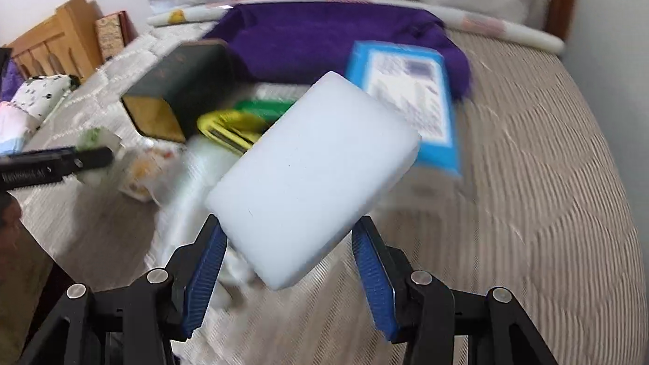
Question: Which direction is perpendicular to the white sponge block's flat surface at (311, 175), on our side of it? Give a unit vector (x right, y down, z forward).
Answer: [-0.16, -0.26, -0.95]

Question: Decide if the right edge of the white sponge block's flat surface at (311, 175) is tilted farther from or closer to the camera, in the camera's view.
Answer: Closer

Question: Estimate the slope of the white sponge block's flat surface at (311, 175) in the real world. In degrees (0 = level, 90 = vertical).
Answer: 22 degrees

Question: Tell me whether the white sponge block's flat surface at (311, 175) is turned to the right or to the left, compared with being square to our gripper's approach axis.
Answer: Left

